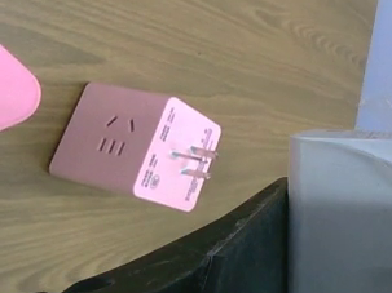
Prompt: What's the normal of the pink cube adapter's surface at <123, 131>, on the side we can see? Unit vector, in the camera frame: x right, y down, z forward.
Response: (-0.52, -0.28, -0.81)

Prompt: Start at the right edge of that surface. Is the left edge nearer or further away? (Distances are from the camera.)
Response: further away

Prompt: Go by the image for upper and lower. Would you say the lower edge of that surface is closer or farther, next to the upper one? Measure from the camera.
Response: closer

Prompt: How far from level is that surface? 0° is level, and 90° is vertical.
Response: 87 degrees

